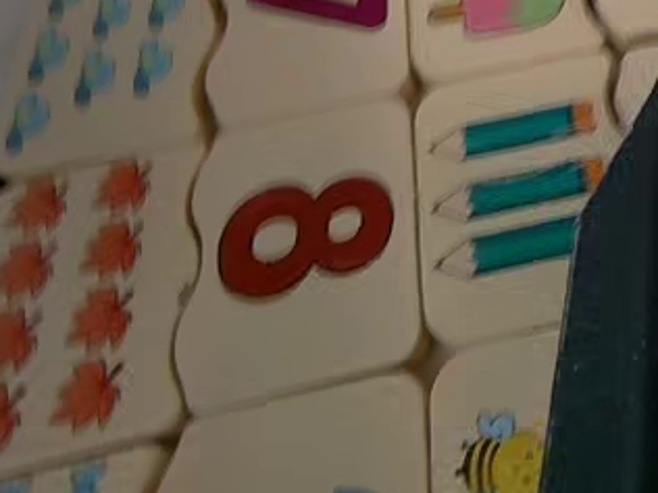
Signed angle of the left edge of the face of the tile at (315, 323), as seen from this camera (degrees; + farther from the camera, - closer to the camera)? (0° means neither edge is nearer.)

23

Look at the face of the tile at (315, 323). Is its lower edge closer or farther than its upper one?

Closer

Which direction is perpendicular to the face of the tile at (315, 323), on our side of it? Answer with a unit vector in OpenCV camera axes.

x=-0.36, y=-0.33, z=-0.87

